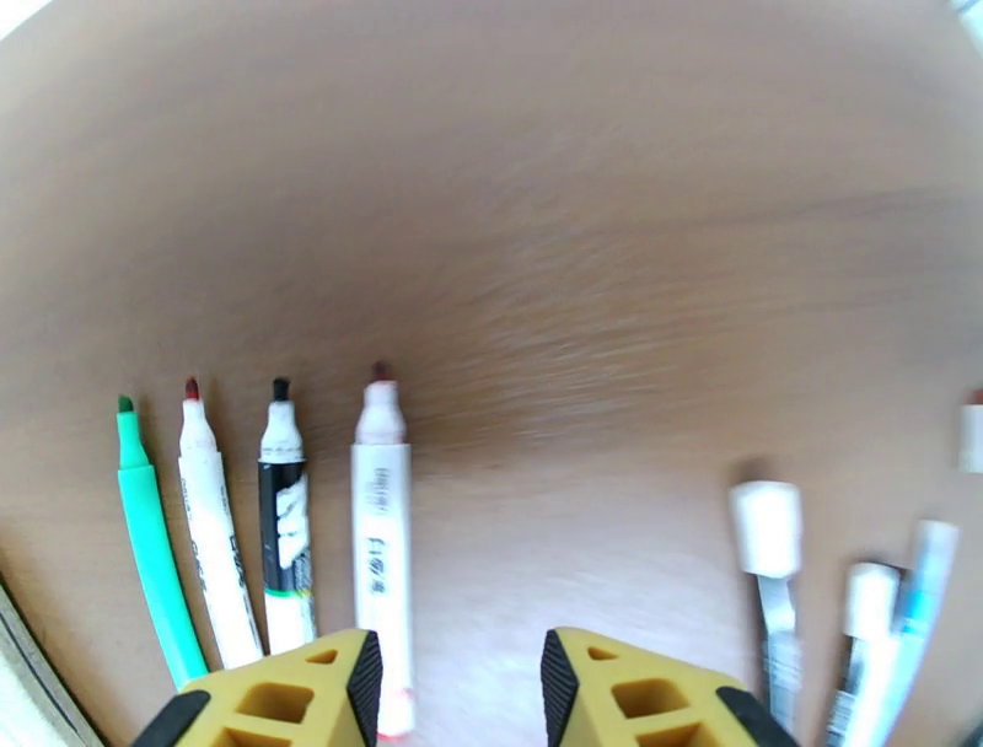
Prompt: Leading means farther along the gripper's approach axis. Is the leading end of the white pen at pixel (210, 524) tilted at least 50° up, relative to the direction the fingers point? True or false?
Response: True.

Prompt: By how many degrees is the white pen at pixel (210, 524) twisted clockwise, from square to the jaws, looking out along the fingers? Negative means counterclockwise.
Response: -9

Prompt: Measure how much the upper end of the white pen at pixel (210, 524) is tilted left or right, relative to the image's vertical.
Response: Left by 11°.

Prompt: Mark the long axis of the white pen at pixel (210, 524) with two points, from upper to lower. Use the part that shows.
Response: (191, 378) and (245, 665)

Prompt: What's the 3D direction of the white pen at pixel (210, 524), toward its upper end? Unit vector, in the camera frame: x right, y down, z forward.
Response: (-0.13, -0.99, 0.06)

